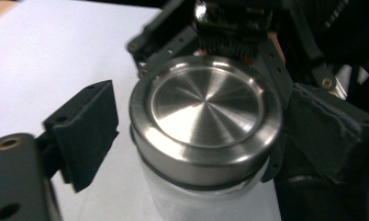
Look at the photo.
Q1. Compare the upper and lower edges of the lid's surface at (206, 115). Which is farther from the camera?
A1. Upper

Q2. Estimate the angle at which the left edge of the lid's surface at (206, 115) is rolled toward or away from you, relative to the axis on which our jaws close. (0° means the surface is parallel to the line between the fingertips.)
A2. Toward by 1 degree

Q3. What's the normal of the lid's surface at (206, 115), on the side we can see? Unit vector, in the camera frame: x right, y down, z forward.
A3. x=-0.01, y=-0.61, z=-0.79

